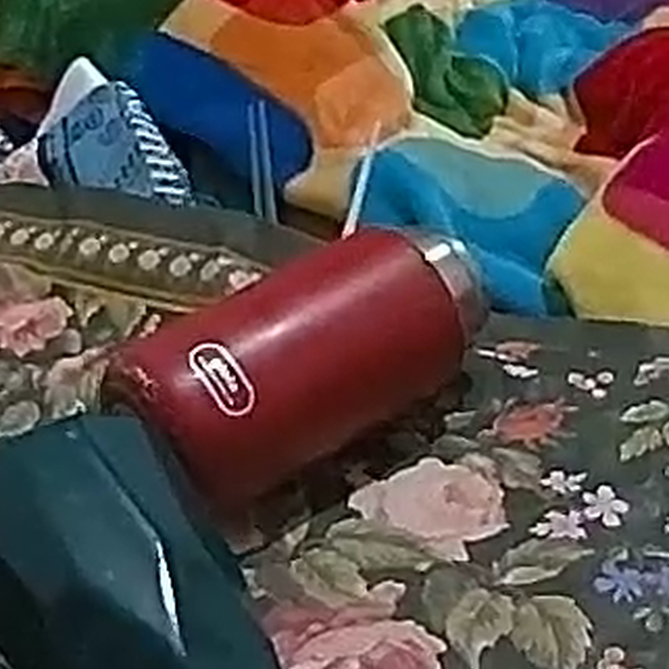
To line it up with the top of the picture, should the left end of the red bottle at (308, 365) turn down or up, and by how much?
Turn it up by 29 deg
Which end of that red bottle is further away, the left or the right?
Right
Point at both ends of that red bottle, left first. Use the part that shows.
(135, 459) and (480, 270)
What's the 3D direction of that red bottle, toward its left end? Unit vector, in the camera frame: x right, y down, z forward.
(-0.76, 0.41, -0.49)
